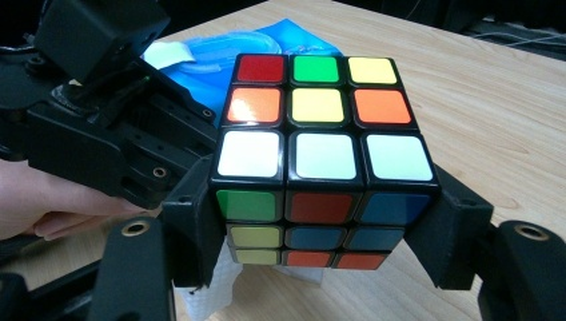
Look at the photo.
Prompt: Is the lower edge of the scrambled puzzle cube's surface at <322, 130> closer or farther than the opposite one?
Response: closer

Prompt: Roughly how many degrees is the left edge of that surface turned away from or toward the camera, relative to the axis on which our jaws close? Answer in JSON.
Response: {"direction": "toward", "degrees": 1}

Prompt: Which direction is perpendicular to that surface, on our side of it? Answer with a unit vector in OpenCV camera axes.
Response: (0.03, -0.52, -0.85)

